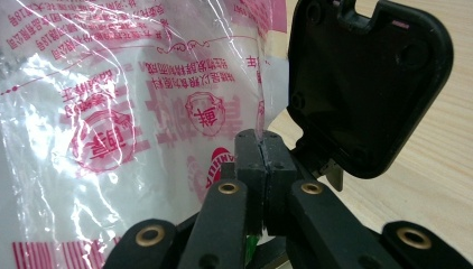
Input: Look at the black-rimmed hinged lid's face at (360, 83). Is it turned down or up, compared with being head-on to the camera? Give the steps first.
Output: Normal (right, down, forward): [-0.91, 0.30, -0.30]
Result: down
